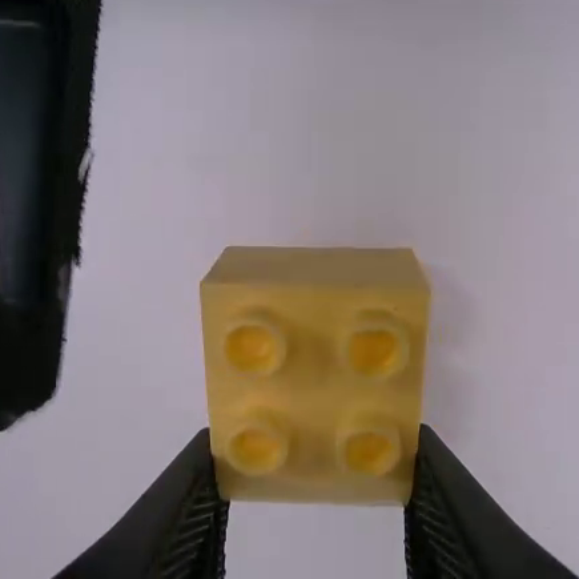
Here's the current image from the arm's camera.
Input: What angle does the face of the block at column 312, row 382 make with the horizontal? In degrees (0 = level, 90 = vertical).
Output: 20°
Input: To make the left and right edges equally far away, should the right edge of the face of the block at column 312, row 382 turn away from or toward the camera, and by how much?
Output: Turn it away from the camera by 3°
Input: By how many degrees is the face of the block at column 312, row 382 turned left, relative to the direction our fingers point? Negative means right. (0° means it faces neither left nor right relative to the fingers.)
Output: 2
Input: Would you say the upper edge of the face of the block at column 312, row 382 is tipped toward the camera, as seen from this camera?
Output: Yes
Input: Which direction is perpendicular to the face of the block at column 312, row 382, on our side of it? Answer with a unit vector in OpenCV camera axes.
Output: [-0.08, 0.28, -0.96]
